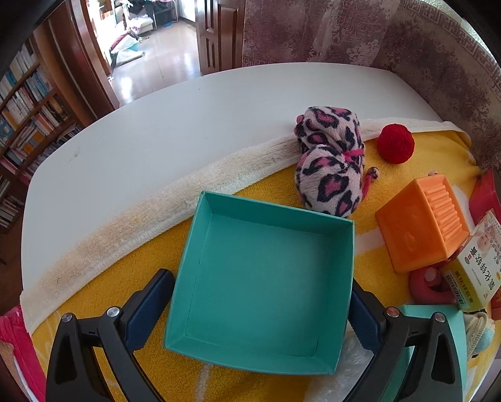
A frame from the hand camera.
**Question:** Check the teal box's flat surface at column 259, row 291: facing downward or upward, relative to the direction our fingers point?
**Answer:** Up.

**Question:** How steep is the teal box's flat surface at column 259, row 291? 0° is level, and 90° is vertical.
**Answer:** 2°.

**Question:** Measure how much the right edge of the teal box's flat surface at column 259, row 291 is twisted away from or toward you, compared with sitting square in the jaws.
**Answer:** Away by 2°.

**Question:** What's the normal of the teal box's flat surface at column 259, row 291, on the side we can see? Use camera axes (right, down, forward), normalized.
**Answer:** x=0.04, y=-0.41, z=-0.91

